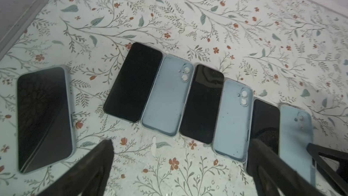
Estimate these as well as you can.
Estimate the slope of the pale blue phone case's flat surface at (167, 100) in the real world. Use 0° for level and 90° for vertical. 1°
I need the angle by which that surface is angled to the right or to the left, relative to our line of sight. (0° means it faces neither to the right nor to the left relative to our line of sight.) to the right by 8°
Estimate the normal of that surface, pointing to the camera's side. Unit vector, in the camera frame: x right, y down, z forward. [0.18, -0.14, -0.97]
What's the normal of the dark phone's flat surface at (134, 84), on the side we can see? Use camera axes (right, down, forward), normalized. [0.15, -0.14, -0.98]
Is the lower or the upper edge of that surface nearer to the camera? the lower edge
